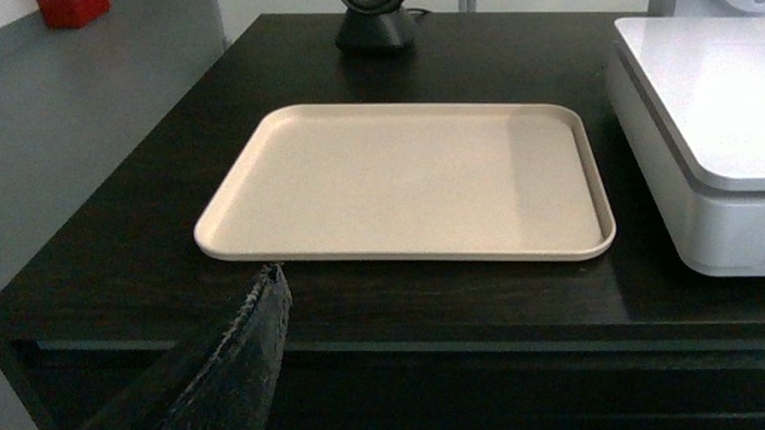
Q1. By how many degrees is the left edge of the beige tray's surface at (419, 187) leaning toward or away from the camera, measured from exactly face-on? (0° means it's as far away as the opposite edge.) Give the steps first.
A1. Normal (right, down, forward): (-0.10, -0.79, -0.61)
Result: away from the camera by 7 deg

